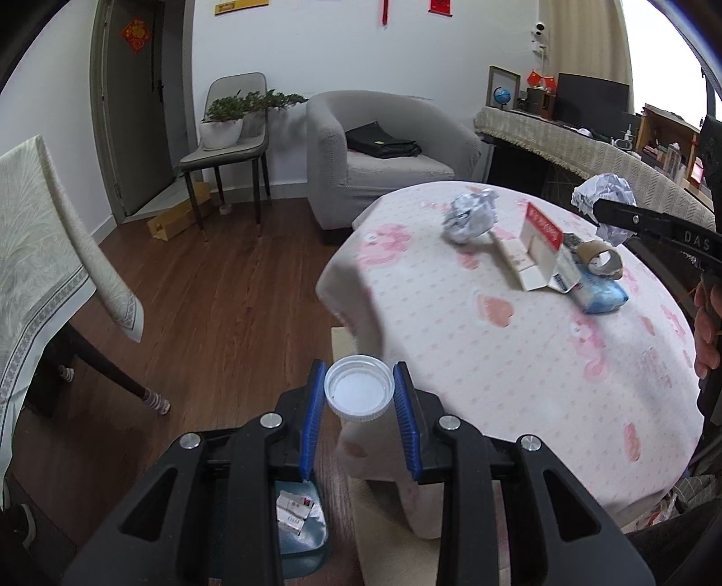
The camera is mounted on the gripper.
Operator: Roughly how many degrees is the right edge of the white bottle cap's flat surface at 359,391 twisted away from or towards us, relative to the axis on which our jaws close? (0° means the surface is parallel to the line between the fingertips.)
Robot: 0°.
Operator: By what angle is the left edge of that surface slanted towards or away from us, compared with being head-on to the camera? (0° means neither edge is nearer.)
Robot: Towards us by 1°.
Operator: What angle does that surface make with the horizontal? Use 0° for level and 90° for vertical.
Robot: 2°.
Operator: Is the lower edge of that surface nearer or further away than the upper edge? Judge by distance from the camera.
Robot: Nearer.
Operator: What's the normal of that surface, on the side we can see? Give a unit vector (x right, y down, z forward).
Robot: [0.02, -0.74, -0.68]
